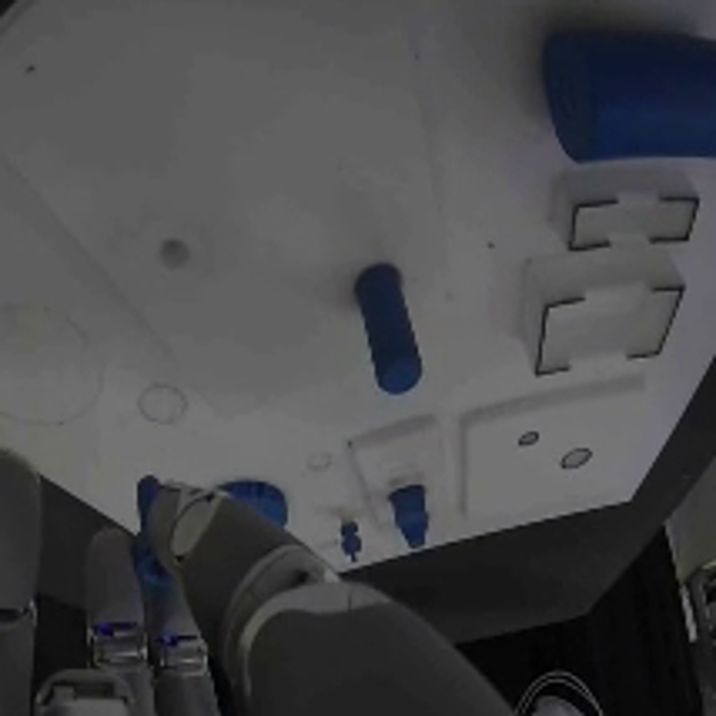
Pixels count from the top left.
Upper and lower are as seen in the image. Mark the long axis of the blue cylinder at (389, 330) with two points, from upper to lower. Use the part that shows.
(372, 267) and (404, 392)
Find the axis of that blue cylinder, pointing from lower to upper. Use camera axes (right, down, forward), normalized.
(-0.21, -0.81, 0.54)
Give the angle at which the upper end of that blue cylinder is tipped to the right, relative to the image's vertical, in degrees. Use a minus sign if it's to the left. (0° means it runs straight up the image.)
-14
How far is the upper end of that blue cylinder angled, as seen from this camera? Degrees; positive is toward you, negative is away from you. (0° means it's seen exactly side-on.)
-35
